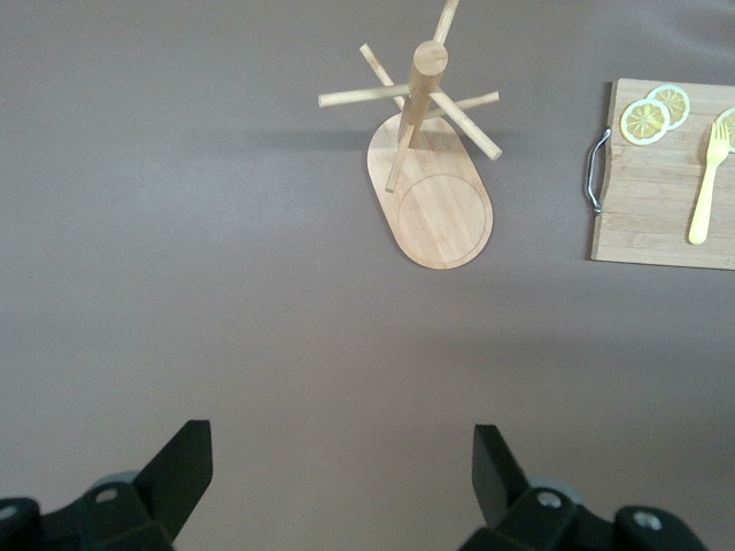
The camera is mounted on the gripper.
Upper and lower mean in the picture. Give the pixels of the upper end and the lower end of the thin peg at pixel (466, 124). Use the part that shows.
(433, 90) and (498, 156)

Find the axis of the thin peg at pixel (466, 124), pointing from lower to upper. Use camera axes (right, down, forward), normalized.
[-0.60, -0.76, 0.26]

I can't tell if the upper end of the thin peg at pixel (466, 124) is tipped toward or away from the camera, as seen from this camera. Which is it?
Away.

